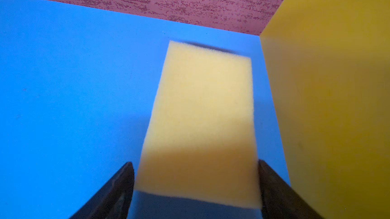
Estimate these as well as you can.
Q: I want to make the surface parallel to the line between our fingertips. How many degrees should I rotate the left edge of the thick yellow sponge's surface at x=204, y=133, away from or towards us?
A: Turn it 6 degrees away from us
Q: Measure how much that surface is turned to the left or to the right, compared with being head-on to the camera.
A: 11 degrees to the right
